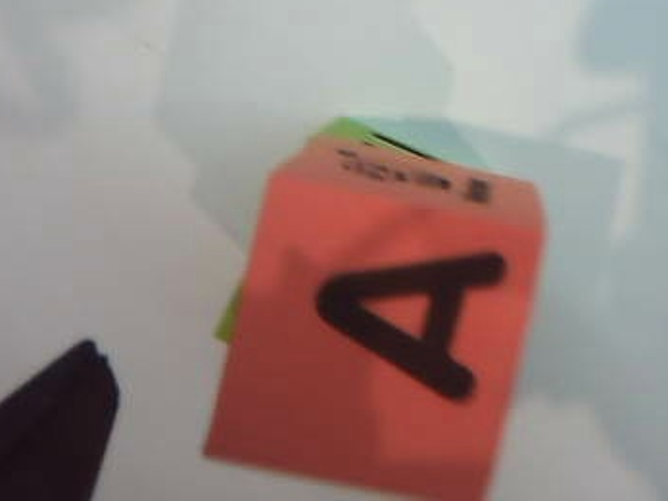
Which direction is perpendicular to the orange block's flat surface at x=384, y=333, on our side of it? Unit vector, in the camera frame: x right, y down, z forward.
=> [-0.15, 0.26, -0.95]
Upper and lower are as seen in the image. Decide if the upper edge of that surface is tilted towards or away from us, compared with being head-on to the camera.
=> Towards us
